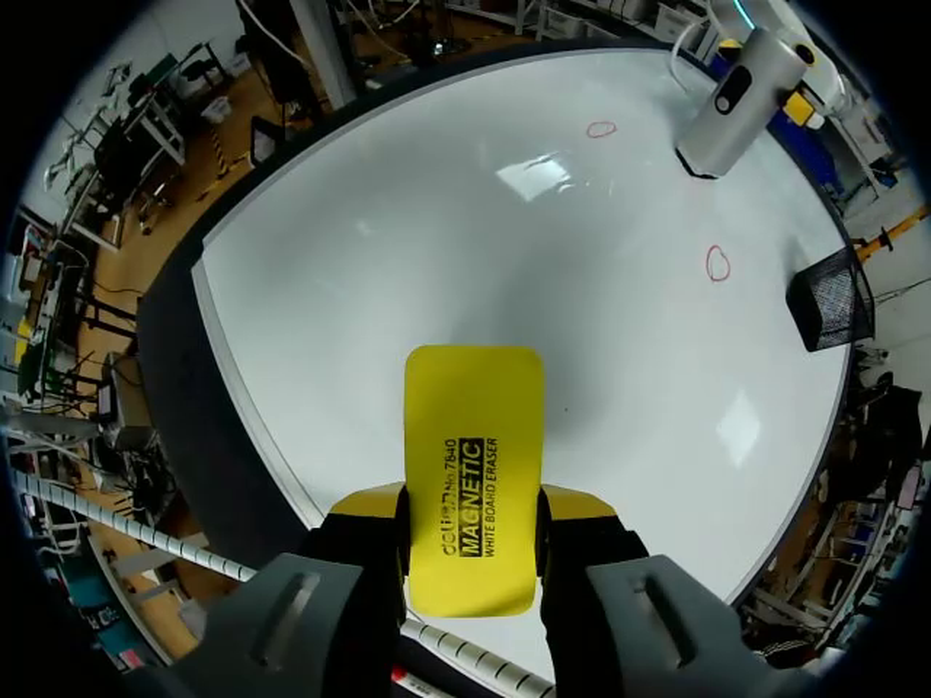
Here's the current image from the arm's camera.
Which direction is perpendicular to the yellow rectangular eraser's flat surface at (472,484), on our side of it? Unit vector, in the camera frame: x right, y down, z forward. (-0.01, -0.23, -0.97)
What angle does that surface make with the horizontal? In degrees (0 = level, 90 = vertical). 3°
